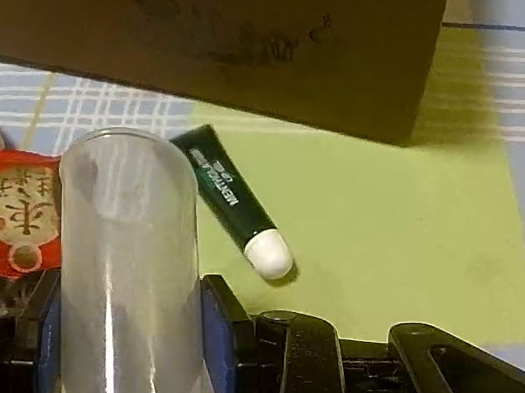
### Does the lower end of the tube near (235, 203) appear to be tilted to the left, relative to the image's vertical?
no

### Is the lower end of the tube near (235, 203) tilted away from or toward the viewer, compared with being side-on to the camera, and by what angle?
toward the viewer by 37°

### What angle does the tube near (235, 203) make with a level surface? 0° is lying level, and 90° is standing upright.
8°

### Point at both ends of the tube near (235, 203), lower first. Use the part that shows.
(282, 277) and (186, 129)

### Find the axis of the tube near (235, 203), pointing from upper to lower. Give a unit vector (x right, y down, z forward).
x=0.47, y=0.67, z=-0.57

